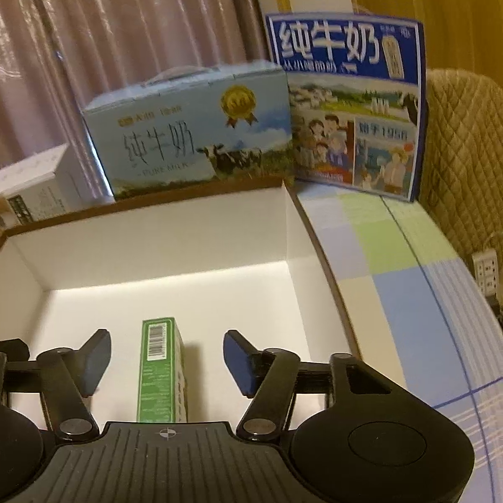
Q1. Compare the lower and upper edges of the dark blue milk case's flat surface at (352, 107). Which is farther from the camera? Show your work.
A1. Normal (right, down, forward): x=-0.43, y=0.62, z=-0.66
Result: Lower

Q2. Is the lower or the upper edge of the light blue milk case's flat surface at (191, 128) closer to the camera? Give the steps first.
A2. Normal (right, down, forward): x=0.21, y=0.64, z=-0.74
Result: Upper

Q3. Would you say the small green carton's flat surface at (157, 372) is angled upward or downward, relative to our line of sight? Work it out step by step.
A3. Normal (right, down, forward): x=-0.07, y=-0.74, z=-0.66
Result: Up

